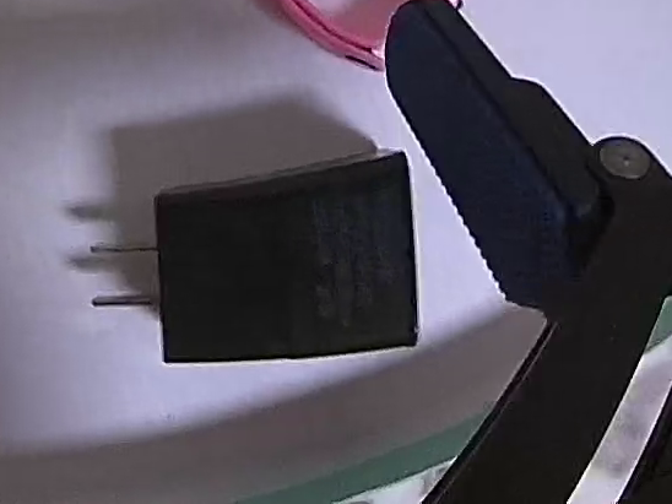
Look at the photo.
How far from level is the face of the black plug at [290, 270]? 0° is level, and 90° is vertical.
3 deg
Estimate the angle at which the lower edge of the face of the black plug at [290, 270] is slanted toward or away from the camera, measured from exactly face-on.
7 deg away
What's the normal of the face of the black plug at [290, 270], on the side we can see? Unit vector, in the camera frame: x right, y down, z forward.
(0.11, 0.10, -0.99)
